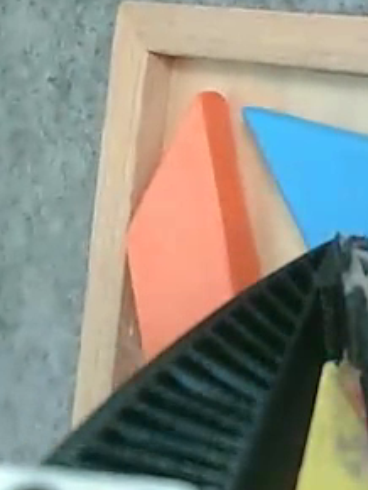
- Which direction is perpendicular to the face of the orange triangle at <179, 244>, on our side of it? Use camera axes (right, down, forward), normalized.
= (-0.69, 0.05, -0.72)
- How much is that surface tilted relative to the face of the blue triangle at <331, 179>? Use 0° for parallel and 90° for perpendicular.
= 1°
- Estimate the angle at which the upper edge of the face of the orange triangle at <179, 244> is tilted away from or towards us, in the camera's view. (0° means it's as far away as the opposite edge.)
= Towards us by 4°
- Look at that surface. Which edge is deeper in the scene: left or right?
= The left edge
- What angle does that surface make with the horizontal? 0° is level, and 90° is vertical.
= 4°
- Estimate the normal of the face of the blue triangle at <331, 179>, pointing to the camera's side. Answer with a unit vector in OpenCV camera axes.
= (-0.68, 0.06, -0.73)
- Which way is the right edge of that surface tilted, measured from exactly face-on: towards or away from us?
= Towards us
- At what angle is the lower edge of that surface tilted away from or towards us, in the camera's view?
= 0°
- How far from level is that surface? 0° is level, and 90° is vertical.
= 3°
